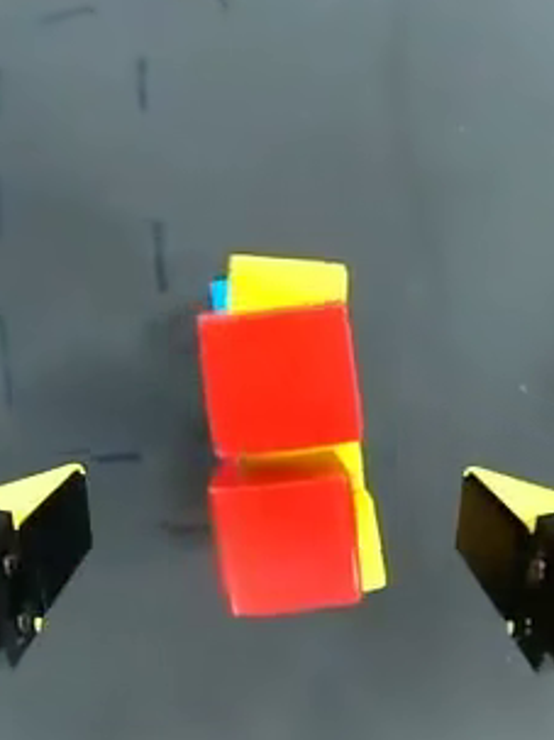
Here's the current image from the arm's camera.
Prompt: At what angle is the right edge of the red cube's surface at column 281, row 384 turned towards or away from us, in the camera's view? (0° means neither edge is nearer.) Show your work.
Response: Normal (right, down, forward): [0.02, 0.04, -1.00]
Result: away from us by 2 deg

